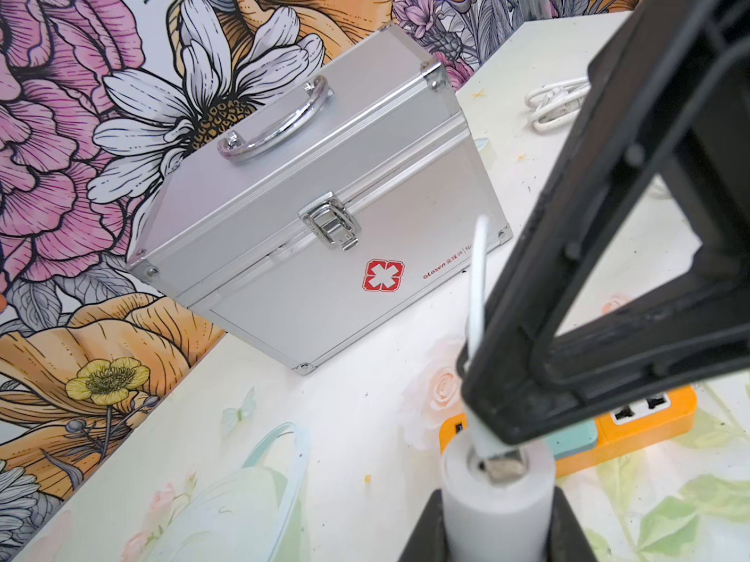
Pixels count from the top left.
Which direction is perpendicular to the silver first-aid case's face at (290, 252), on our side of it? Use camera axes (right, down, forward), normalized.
x=0.17, y=0.59, z=-0.79

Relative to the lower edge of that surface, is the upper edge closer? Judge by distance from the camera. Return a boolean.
true

